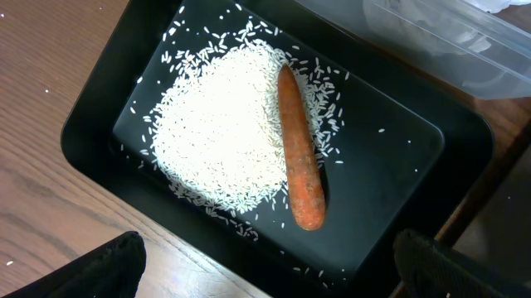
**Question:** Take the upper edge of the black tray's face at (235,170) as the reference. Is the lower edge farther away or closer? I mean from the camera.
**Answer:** Farther away

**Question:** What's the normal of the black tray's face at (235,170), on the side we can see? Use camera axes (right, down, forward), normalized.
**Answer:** x=-0.09, y=0.08, z=-0.99

